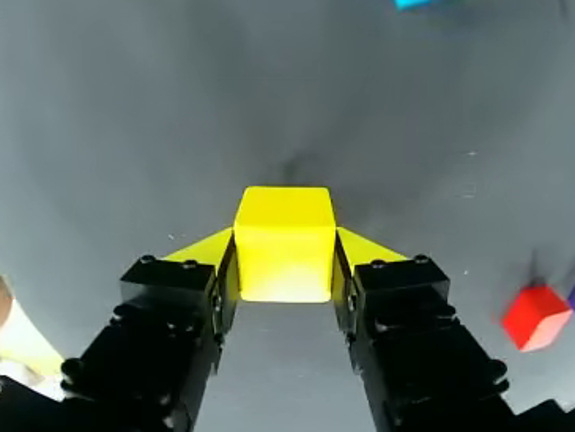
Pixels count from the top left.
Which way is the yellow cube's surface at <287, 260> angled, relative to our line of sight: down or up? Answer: down
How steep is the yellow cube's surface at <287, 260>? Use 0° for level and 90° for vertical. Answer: 0 deg
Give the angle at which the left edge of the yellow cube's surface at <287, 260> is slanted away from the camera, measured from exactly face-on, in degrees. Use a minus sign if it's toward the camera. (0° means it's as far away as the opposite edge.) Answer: 1
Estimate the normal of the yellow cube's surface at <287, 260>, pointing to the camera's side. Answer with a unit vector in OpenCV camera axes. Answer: x=-0.01, y=0.46, z=-0.89
